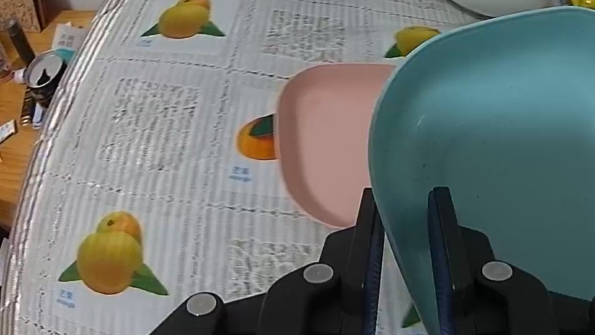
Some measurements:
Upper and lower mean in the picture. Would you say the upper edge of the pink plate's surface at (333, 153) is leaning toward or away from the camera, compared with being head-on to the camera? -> away
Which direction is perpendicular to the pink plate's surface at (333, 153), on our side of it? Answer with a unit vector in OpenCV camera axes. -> x=0.02, y=-0.40, z=-0.92
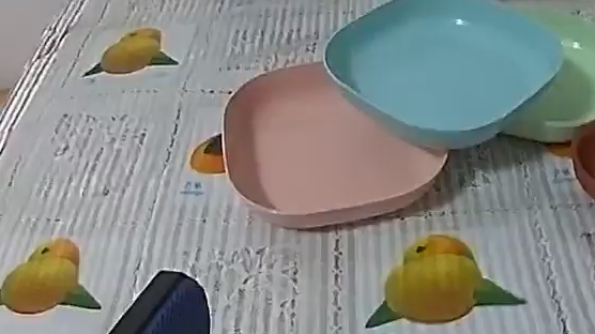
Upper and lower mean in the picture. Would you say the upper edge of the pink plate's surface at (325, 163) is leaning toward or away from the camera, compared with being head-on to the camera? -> away
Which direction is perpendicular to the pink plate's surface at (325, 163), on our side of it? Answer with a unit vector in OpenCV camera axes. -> x=-0.18, y=-0.67, z=-0.72
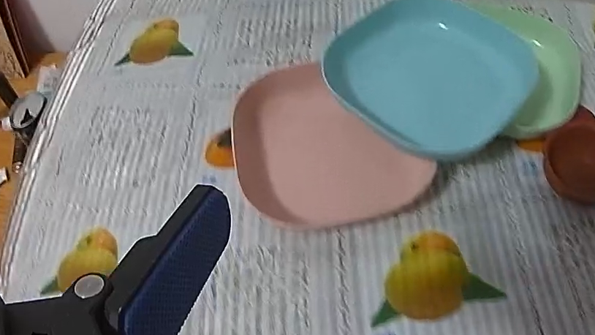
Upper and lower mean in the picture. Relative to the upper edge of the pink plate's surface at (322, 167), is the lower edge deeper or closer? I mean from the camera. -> closer
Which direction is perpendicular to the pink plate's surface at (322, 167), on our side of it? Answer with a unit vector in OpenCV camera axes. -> x=-0.17, y=-0.48, z=-0.86
